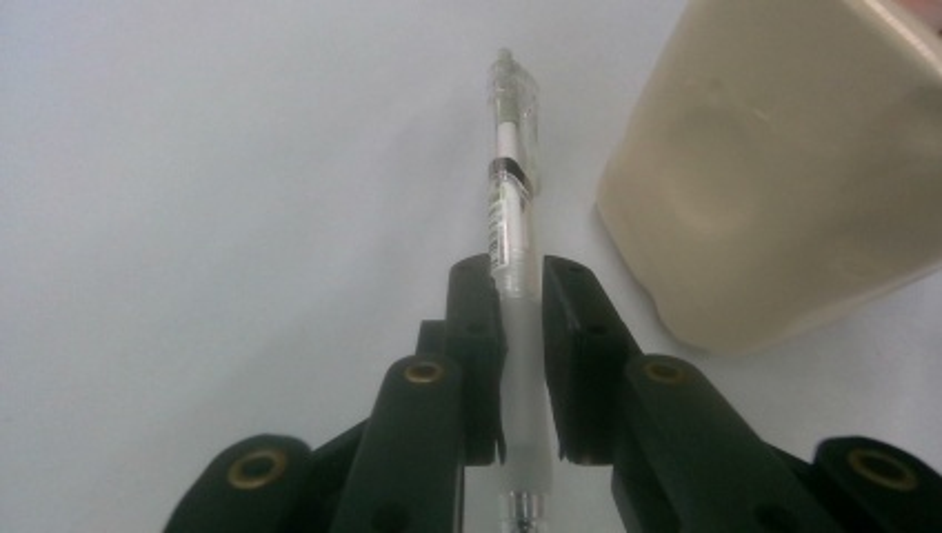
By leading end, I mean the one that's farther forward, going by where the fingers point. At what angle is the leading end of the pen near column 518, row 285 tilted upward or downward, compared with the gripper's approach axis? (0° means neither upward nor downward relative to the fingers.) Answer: 52 degrees up
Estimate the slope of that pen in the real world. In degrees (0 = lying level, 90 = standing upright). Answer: 8 degrees
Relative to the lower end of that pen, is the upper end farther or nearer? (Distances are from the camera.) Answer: Farther
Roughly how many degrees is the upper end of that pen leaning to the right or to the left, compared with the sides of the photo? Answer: 3 degrees left
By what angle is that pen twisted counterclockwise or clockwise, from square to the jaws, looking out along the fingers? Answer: 1 degree CCW
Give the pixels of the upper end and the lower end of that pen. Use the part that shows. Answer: column 507, row 49 and column 529, row 531
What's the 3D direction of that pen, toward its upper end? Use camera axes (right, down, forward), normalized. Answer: [-0.01, -0.94, 0.35]
